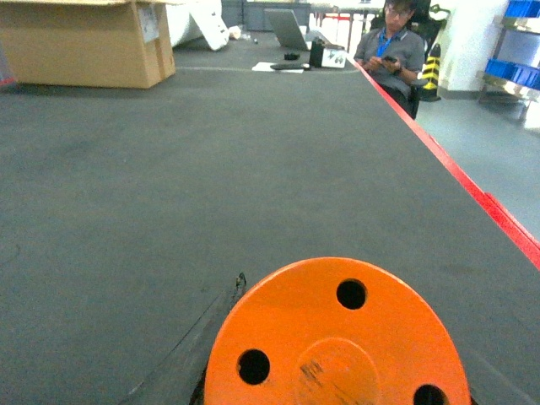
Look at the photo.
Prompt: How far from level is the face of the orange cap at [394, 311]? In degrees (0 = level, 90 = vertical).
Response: 51 degrees

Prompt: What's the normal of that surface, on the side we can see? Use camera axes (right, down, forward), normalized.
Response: [-0.05, -0.14, -0.99]

